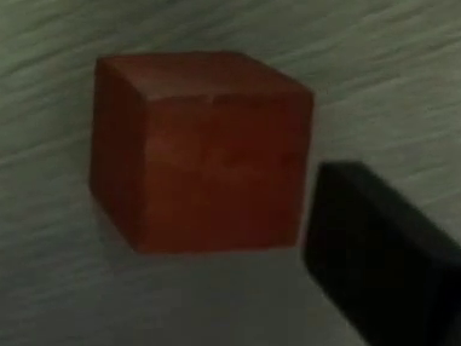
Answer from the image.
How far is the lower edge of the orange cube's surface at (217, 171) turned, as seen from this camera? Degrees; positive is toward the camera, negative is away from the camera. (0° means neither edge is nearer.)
-19
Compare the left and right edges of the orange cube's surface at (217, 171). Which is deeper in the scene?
The right edge
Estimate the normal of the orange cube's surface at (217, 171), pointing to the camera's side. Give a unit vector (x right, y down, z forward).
(0.34, 0.31, -0.89)
